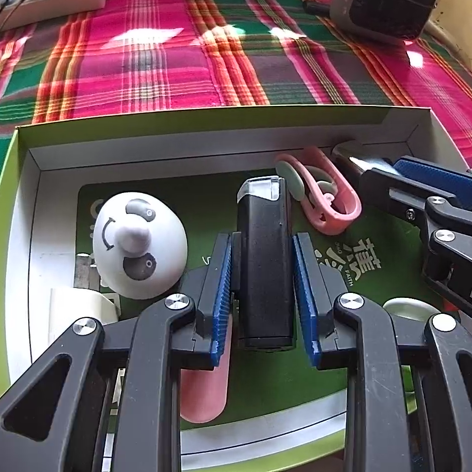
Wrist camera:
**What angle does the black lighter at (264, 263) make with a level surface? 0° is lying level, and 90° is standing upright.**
3 deg

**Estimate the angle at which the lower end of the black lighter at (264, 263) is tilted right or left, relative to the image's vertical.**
1 deg right

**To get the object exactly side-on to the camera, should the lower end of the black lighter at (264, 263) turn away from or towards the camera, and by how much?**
turn it 17 deg away from the camera

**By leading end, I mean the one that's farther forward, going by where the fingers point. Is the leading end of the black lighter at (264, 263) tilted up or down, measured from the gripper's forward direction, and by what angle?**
40 deg up

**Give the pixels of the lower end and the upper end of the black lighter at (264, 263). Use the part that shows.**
(266, 350) and (261, 176)

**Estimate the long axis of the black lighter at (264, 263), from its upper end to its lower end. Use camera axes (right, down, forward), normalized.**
x=-0.02, y=0.93, z=-0.36

